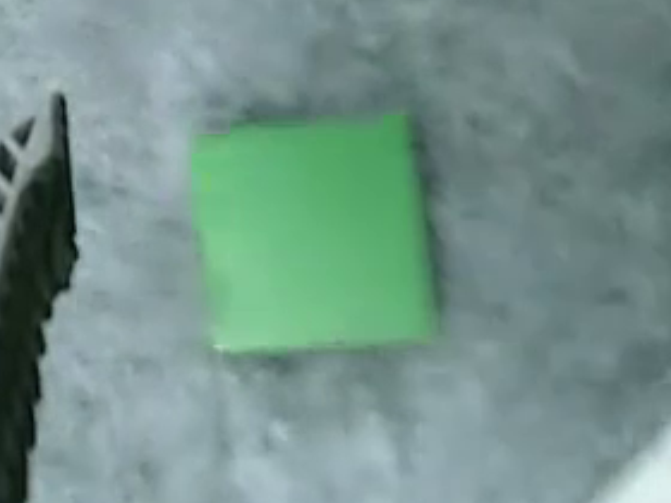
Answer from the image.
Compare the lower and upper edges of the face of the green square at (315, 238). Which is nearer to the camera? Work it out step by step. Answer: Normal (right, down, forward): (-0.07, 0.16, -0.98)
Result: Upper
